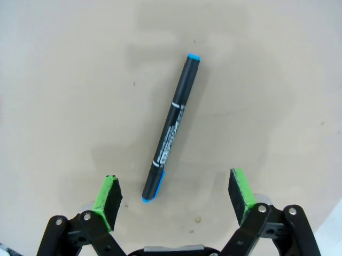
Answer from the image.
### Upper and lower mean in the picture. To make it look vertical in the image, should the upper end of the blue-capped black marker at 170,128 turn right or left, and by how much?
turn it 18 deg left

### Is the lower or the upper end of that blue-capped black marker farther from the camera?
the lower end

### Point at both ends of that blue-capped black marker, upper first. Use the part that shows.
194,55 and 146,202

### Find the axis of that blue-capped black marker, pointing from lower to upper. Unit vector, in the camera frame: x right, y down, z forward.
x=0.29, y=-0.88, z=-0.38

